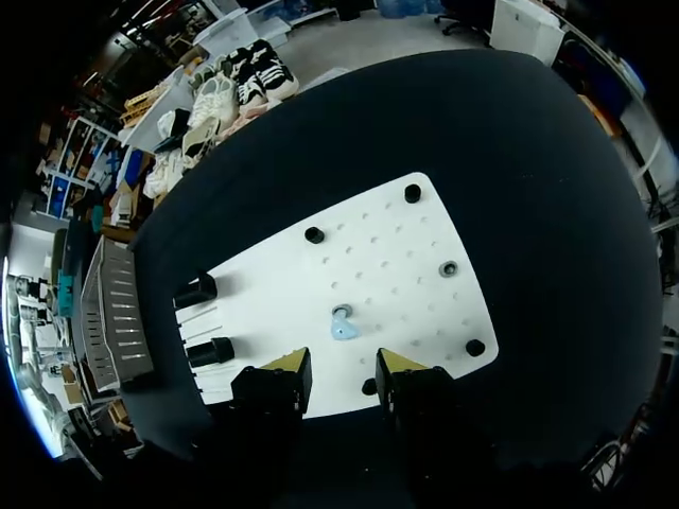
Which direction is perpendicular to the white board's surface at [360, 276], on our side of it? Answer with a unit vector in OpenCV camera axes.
(-0.26, -0.17, -0.95)
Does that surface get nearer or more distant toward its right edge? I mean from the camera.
Nearer
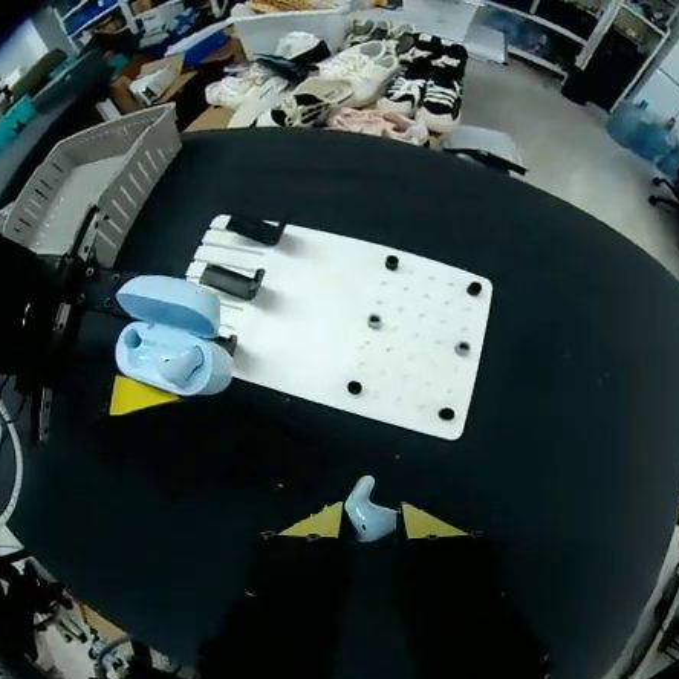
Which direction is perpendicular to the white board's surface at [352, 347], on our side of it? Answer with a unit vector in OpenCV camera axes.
(-0.05, -0.25, -0.97)
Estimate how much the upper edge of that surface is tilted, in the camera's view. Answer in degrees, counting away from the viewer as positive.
13
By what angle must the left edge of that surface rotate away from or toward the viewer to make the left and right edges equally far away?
Turn it toward the viewer by 1°
